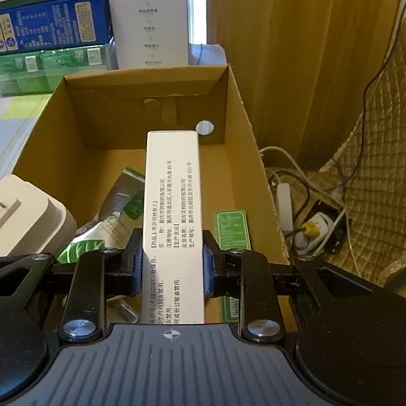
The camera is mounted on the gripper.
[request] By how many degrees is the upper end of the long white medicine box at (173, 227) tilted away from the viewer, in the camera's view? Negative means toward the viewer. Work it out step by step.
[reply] Ends: upper (175, 130); lower (171, 324)
Axis, lower to upper (right, down, forward): (-0.02, -0.92, 0.40)
Result: 21
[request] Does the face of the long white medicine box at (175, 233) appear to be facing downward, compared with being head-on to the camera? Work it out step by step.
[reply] Normal (right, down, forward): (0.05, -0.40, -0.92)
Result: No
